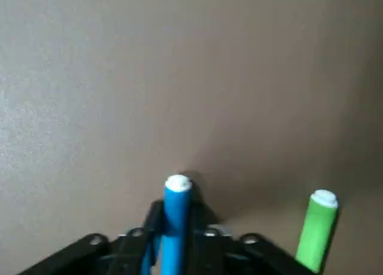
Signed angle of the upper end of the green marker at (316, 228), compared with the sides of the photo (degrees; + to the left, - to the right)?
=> -14
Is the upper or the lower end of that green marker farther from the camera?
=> lower
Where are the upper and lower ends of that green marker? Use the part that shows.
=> (326, 190) and (306, 268)
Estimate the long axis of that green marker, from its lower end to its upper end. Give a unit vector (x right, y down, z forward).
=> [0.08, -0.96, -0.27]
